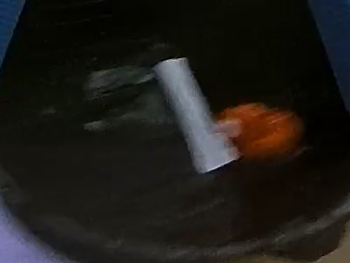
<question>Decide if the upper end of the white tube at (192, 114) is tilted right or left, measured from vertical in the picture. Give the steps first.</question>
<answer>Ends: upper (167, 59); lower (218, 168)
Result: Left.</answer>
